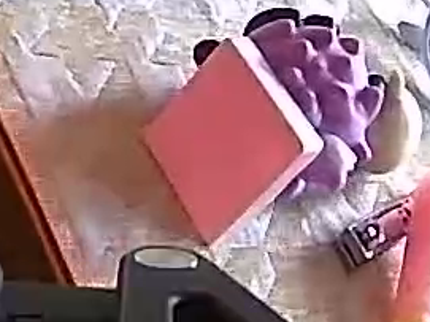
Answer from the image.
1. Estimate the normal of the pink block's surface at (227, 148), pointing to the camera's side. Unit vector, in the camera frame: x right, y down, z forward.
[-0.52, 0.06, -0.85]
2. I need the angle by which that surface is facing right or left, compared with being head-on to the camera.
left by 30°
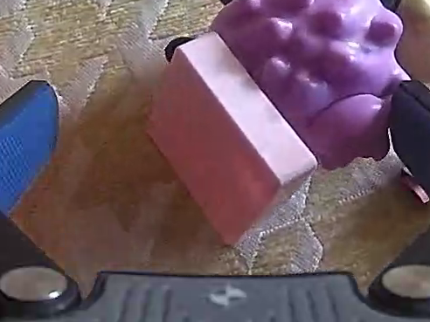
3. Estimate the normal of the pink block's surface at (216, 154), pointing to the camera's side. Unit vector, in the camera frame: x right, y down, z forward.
[-0.75, 0.42, -0.51]
